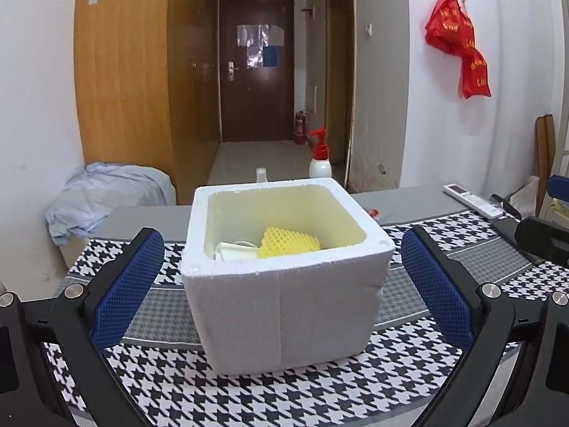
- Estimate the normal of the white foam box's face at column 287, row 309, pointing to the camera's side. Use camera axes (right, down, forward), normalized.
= x=0.19, y=0.47, z=-0.86
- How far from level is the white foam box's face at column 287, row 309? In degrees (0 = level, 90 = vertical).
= 89 deg.
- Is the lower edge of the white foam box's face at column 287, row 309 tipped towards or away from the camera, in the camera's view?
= Away from the camera.
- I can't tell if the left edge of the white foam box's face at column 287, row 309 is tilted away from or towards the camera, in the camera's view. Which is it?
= Towards the camera.
